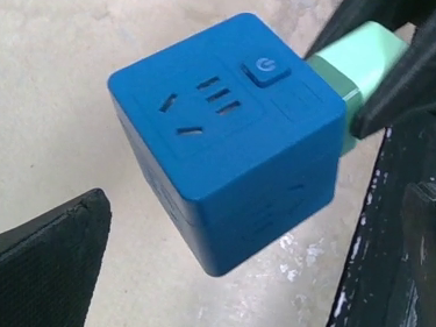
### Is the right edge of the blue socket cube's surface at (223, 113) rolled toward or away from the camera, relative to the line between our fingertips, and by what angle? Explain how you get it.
Normal (right, down, forward): (-0.09, -0.50, -0.86)
Line between the fingertips: (0.99, 0.01, -0.13)
Result: Away from the camera by 1°

